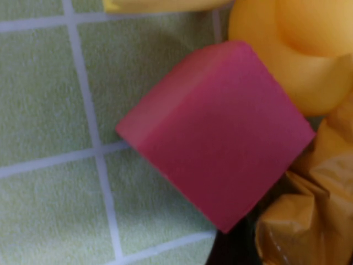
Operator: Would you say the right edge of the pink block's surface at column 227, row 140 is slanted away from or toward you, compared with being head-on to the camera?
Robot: away
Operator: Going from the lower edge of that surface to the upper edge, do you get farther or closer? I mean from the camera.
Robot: closer
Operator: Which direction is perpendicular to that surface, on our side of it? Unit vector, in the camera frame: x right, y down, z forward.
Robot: (0.31, 0.11, -0.94)
